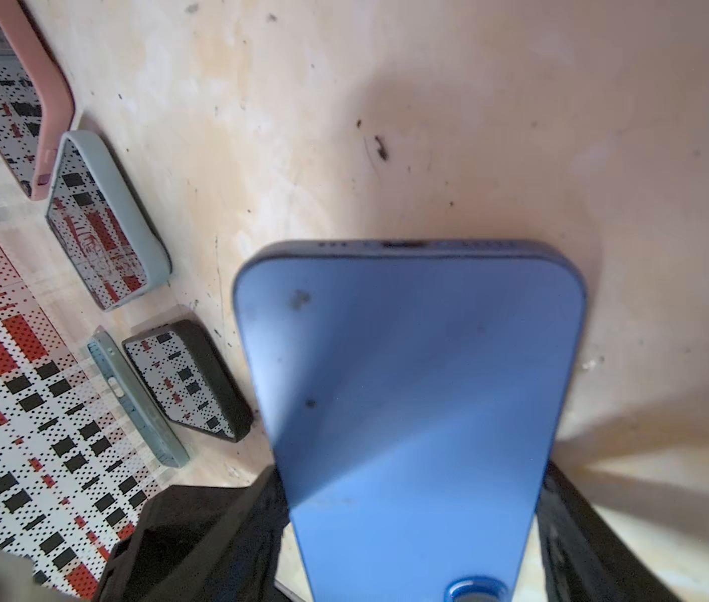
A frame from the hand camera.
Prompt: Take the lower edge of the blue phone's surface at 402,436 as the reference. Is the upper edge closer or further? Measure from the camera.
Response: Closer.

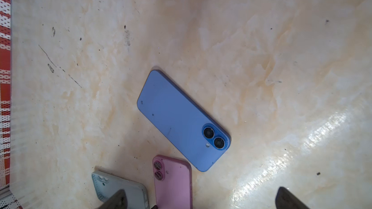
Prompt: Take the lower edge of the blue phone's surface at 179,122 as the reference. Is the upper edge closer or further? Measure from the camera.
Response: Closer.

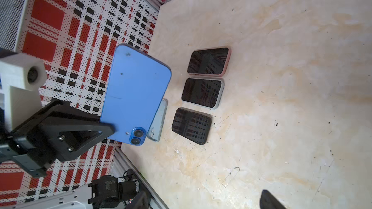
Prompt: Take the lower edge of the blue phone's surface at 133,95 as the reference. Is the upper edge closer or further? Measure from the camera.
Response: Closer.

